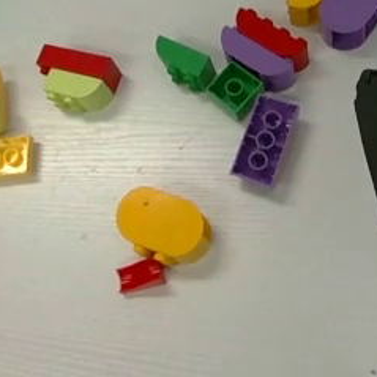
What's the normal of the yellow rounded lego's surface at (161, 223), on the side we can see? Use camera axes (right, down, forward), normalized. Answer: (-0.22, -0.24, -0.95)
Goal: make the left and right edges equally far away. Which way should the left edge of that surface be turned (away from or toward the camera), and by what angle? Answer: turn it toward the camera by 15°
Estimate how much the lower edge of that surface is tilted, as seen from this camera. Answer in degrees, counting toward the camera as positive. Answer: 11
